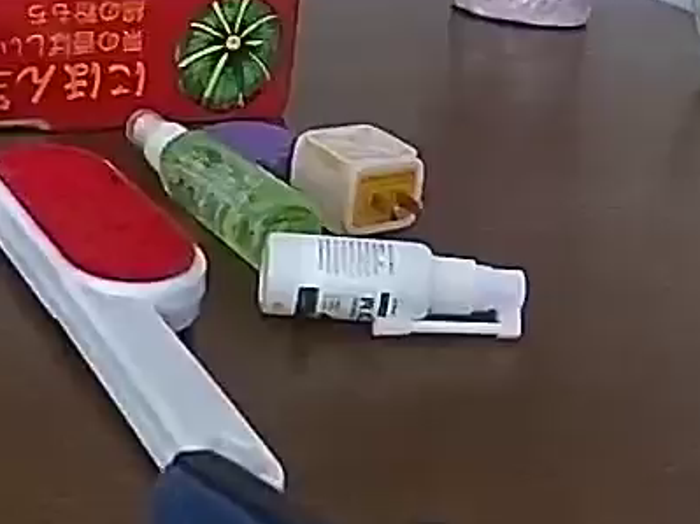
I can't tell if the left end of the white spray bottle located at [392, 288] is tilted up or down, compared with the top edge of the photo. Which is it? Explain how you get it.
Ends: left [259, 261]; right [524, 314]
Result: up
